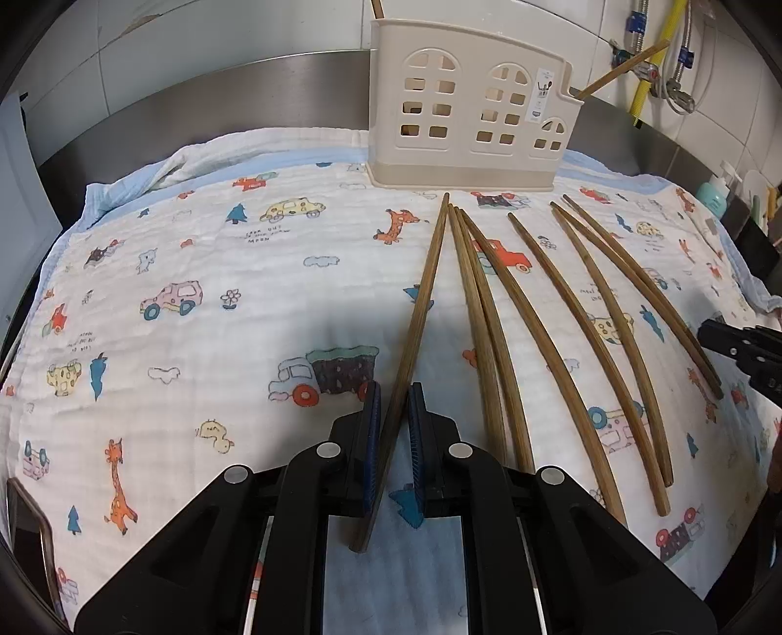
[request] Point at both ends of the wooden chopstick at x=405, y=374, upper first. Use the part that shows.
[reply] x=445, y=192 and x=359, y=553
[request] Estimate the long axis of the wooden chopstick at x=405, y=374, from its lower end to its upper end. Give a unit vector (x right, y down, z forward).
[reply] [0.23, -0.78, 0.58]
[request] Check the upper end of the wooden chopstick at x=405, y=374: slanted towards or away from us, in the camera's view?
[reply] away
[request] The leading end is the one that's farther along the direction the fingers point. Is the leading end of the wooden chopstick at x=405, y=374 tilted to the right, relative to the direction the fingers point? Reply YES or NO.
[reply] YES
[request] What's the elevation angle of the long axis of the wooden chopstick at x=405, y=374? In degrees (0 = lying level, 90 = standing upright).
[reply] 1°
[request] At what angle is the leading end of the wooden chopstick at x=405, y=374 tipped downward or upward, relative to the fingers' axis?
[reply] up by 38°
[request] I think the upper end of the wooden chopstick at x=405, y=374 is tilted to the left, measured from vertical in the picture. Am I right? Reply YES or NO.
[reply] NO
